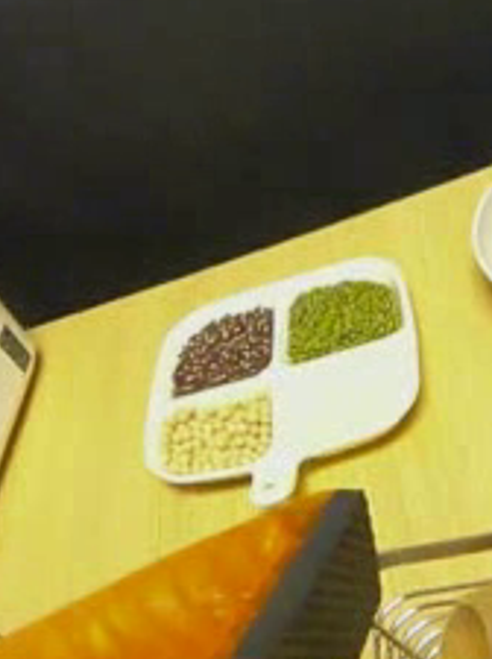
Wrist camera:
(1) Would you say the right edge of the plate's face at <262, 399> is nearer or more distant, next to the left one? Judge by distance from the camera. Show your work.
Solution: Normal (right, down, forward): [-0.46, -0.70, -0.55]
Result: nearer
